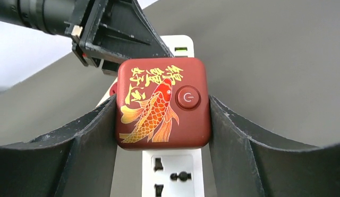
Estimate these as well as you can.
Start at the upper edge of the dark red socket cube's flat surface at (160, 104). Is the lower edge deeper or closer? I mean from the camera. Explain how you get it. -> Normal (right, down, forward): x=0.02, y=-0.21, z=-0.98
Result: closer
